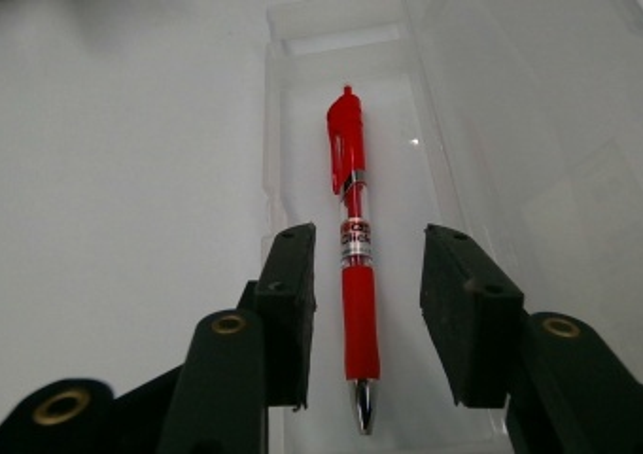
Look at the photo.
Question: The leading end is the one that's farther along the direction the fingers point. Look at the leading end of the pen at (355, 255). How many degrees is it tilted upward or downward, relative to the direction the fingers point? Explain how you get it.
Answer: Ends: upper (343, 86); lower (368, 434)
Axis, lower to upper (right, down, forward): [-0.02, -0.87, 0.49]
Fingers: [0.01, -0.31, 0.95]
Result: 43° up.

